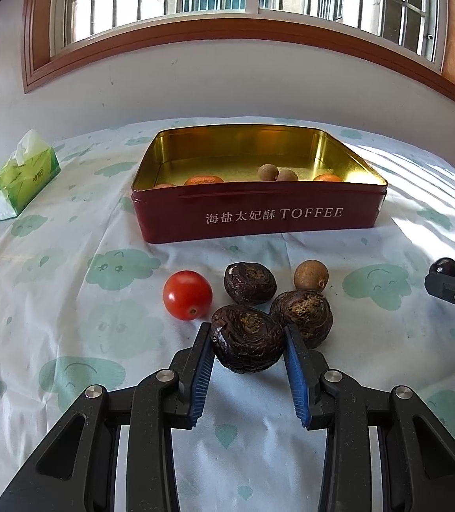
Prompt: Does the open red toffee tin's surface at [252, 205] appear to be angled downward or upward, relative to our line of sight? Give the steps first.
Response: Normal (right, down, forward): [0.11, 0.68, -0.72]
Result: down

